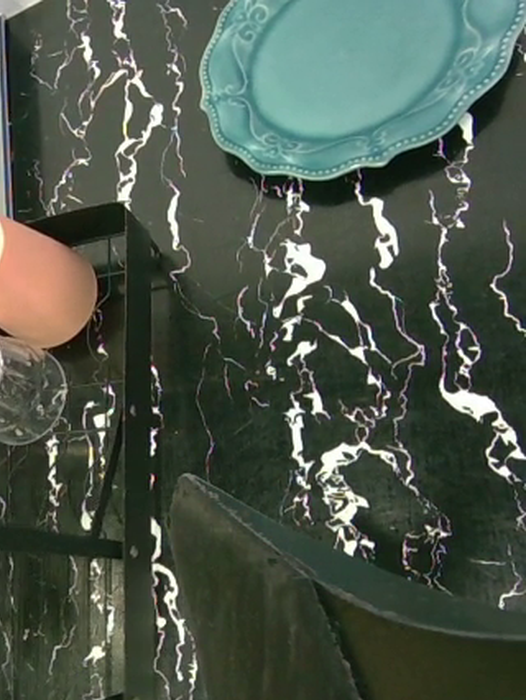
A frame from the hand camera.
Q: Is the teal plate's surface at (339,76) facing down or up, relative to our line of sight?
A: up
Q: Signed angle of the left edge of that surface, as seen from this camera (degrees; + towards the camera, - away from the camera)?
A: -10
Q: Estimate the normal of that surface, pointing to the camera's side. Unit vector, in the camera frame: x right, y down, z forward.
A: [-0.18, -0.28, -0.94]
